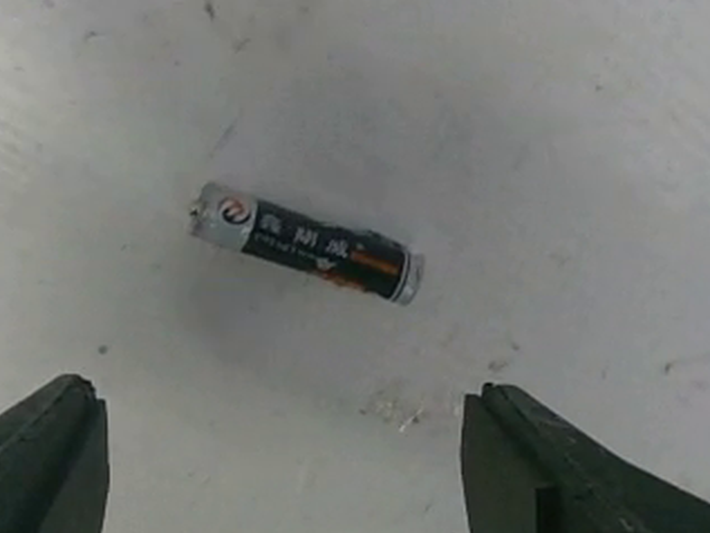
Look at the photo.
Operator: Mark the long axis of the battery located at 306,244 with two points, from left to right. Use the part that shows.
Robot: 191,208 and 420,279
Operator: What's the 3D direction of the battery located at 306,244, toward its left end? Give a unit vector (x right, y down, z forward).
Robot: x=-0.93, y=-0.29, z=-0.25
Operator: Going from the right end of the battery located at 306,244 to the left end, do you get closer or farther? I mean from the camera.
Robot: Closer.
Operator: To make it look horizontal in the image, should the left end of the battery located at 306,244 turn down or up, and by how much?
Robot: Turn it down by 17°.
